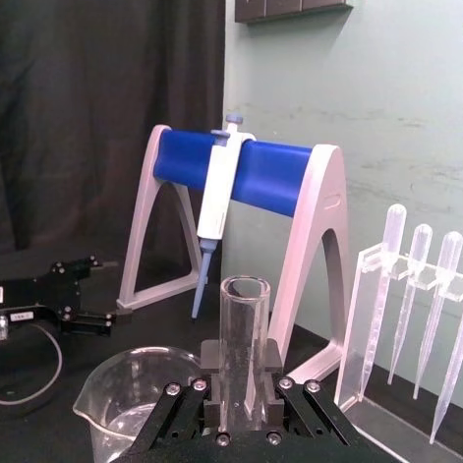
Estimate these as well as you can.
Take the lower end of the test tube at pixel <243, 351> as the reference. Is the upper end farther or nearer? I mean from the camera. nearer
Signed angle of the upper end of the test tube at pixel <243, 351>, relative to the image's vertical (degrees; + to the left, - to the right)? -3
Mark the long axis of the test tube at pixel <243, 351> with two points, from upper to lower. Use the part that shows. <247, 276> and <239, 433>
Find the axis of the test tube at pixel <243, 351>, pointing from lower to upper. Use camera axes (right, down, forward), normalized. x=0.04, y=-0.97, z=-0.23
